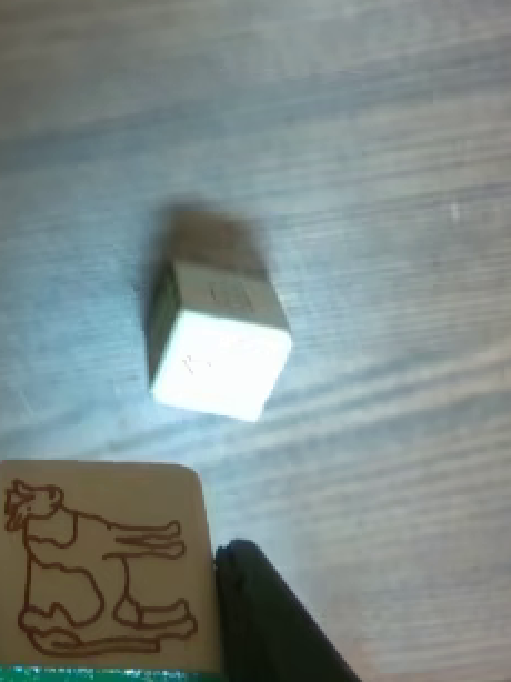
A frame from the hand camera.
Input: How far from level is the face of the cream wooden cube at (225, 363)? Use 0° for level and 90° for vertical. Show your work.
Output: Normal (right, down, forward): (0.18, 0.54, -0.82)
Up: (0.17, 0.56, -0.81)
Result: 1°.
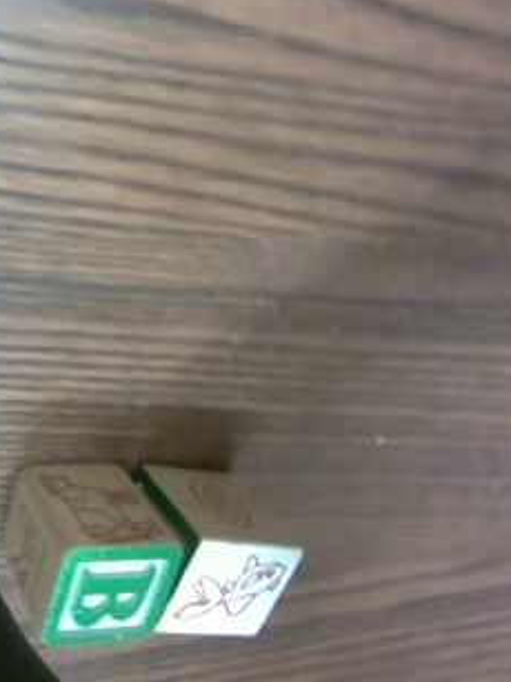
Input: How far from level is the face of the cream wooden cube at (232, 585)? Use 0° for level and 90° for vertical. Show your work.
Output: Normal (right, down, forward): (0.58, 0.44, -0.68)
Up: (0.57, 0.45, -0.68)
Result: 1°.
